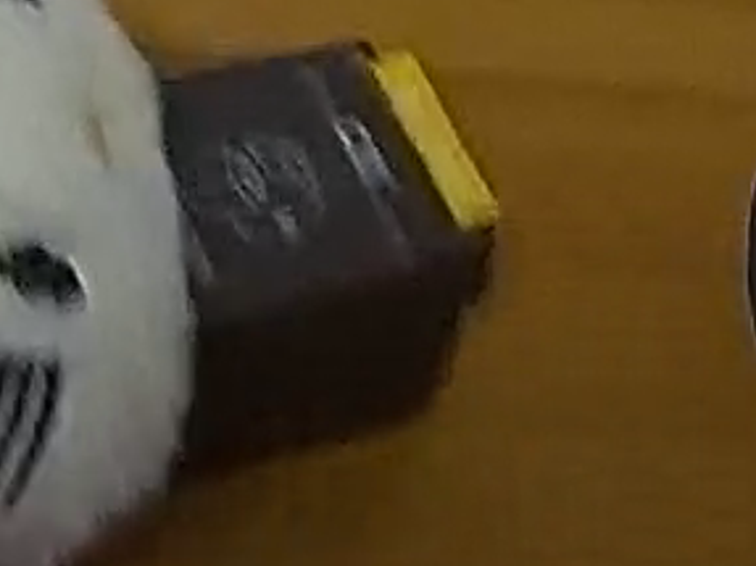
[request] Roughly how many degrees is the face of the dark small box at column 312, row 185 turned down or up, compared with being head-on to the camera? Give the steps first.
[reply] Normal (right, down, forward): x=0.20, y=-0.55, z=-0.81
Result: 37° up
